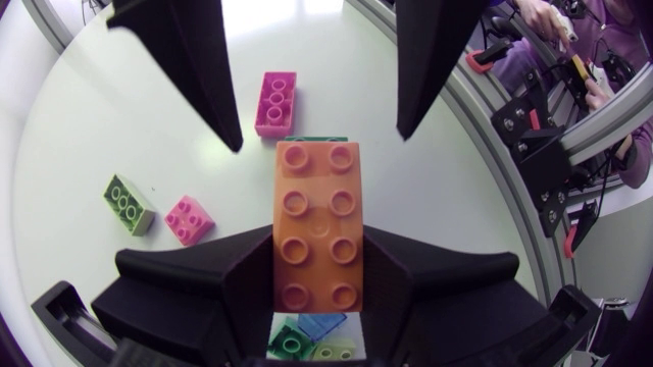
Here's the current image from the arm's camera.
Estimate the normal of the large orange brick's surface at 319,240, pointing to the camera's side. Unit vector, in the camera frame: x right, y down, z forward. [0.05, -0.25, -0.97]
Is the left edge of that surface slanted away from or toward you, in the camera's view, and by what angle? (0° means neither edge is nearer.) 1° toward.
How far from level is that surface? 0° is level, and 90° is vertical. 2°.
